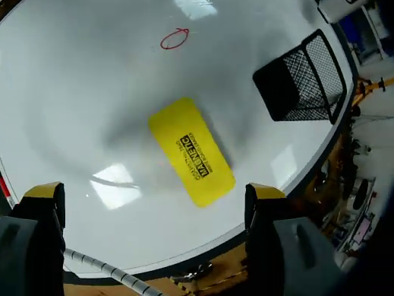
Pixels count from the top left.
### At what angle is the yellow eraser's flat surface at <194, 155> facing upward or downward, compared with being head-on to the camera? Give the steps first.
Normal (right, down, forward): [0.20, 0.13, -0.97]
Result: down by 10°

